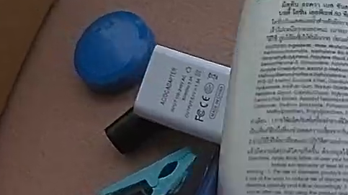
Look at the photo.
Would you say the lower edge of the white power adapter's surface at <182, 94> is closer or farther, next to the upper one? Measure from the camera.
Closer.
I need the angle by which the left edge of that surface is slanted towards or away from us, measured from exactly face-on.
Away by 4 degrees.
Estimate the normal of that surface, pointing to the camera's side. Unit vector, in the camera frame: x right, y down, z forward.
x=-0.09, y=-0.16, z=-0.98
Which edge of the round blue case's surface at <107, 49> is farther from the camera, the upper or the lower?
Upper.
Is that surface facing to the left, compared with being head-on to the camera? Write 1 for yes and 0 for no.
1
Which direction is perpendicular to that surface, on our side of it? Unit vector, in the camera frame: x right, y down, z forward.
x=-0.31, y=-0.41, z=-0.86
